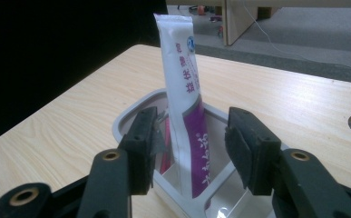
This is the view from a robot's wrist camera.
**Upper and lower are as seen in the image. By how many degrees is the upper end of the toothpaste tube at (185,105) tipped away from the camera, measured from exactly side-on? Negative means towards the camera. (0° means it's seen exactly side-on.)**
-18

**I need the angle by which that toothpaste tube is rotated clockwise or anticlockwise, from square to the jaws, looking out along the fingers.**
Anticlockwise by 8°

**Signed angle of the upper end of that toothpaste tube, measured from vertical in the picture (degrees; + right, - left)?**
-7

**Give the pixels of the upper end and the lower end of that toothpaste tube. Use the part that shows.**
(174,11) and (196,197)

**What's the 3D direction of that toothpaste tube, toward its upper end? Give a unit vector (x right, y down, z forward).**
x=-0.13, y=-0.96, z=-0.26

